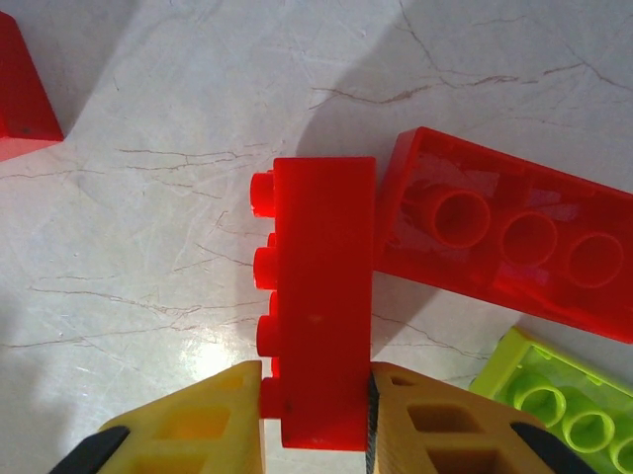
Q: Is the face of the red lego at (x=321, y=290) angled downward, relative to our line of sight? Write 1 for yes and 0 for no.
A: 1
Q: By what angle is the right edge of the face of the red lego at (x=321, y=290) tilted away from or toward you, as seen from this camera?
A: 2° toward
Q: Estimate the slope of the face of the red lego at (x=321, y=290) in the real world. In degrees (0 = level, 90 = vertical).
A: 3°
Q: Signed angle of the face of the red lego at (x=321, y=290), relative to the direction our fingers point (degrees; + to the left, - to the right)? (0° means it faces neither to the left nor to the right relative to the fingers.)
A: 2
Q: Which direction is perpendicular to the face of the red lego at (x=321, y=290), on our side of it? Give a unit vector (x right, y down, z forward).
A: [-0.04, 0.18, -0.98]
